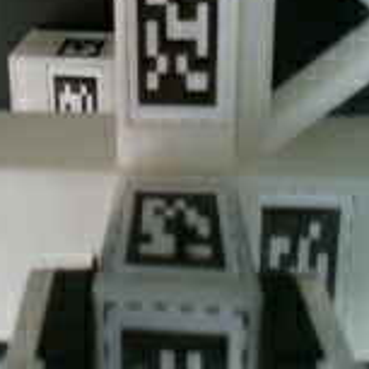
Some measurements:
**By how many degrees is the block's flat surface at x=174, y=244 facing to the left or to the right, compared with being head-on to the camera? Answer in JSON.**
{"direction": "right", "degrees": 3}

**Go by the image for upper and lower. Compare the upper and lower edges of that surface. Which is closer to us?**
Lower

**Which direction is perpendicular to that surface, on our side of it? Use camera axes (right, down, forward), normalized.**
(0.04, -0.87, -0.49)

